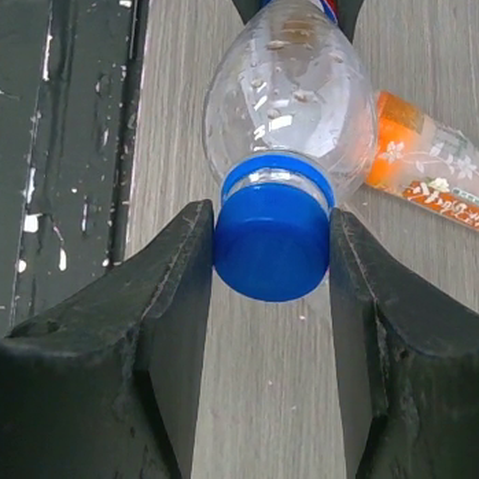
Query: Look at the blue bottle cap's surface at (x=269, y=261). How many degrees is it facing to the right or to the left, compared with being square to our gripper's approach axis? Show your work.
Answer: Normal (right, down, forward): x=-0.05, y=0.60, z=-0.80
Fingers: x=0.04, y=-0.86, z=0.51
Result: 1 deg to the right.
